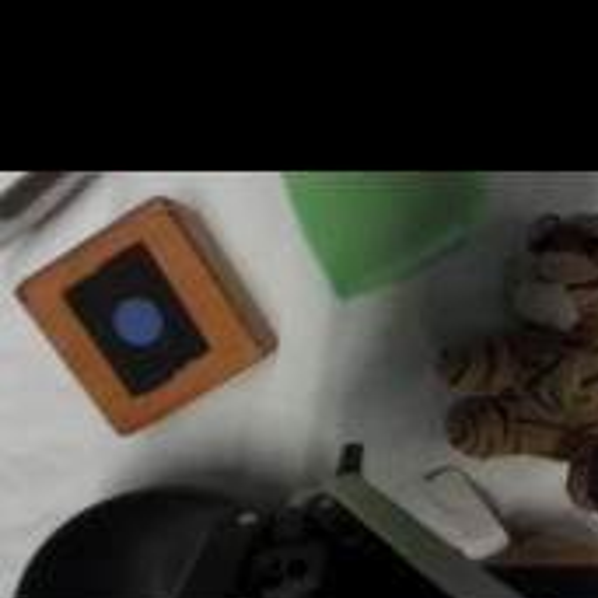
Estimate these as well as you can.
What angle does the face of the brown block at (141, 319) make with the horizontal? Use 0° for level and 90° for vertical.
1 deg.
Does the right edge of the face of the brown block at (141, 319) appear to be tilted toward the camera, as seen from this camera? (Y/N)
Y
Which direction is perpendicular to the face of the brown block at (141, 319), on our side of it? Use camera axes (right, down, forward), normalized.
x=-0.18, y=-0.02, z=-0.98
